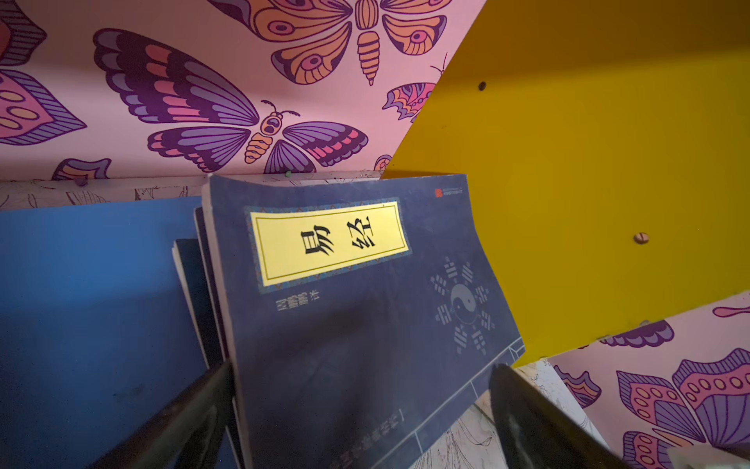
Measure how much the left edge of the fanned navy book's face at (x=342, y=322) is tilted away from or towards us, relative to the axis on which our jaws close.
30° towards.
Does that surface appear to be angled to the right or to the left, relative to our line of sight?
Right.
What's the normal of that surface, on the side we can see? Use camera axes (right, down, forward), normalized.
(0.55, -0.33, -0.77)
